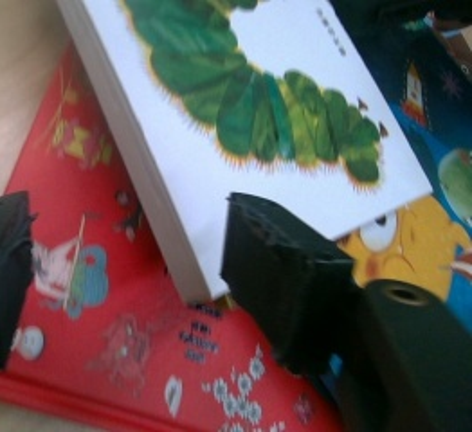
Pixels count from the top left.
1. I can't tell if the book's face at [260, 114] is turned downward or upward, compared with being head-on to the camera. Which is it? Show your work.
Normal (right, down, forward): [0.57, -0.28, -0.77]
Result: up
